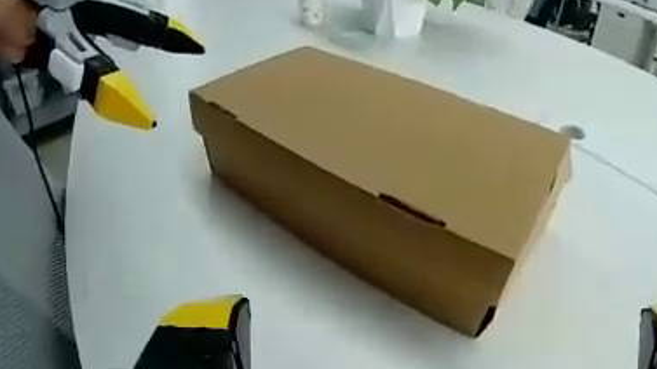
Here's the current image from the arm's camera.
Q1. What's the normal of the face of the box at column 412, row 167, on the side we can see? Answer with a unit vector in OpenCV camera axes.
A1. (-0.03, -0.77, -0.64)

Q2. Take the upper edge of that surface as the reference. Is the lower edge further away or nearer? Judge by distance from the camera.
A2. Nearer.

